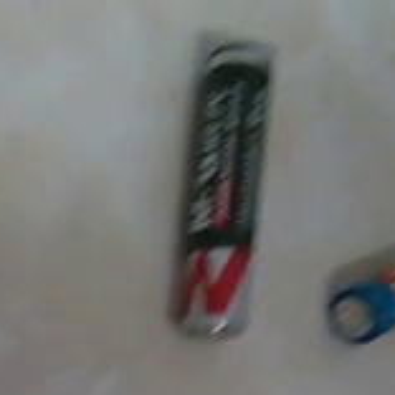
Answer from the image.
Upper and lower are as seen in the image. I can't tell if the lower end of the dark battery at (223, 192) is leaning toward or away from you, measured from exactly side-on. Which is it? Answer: Toward.
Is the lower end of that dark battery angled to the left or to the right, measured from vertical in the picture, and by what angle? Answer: Left by 5°.
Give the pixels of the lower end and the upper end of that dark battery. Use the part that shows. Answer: (210, 334) and (237, 35)
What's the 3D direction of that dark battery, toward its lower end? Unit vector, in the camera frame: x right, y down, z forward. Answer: [-0.04, 0.94, -0.34]
